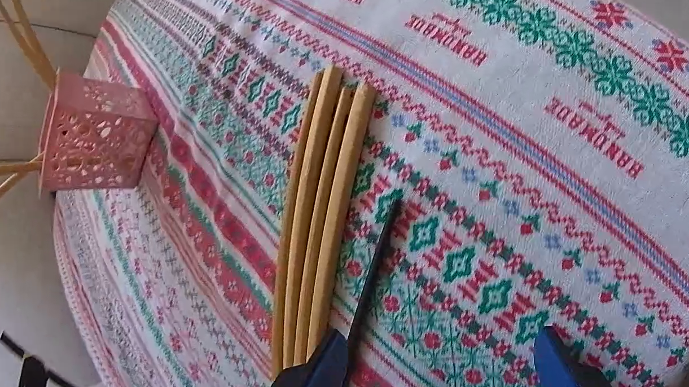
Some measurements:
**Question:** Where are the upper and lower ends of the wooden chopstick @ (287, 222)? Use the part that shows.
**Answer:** (318, 71) and (276, 376)

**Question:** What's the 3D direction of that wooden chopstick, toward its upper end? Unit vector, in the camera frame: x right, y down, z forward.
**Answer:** (0.17, -0.98, -0.04)

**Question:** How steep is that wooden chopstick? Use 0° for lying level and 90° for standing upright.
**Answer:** 1 deg

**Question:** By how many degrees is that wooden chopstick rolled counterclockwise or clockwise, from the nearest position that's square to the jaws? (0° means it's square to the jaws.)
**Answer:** clockwise by 11 deg

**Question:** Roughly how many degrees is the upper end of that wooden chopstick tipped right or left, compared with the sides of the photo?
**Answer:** right by 8 deg

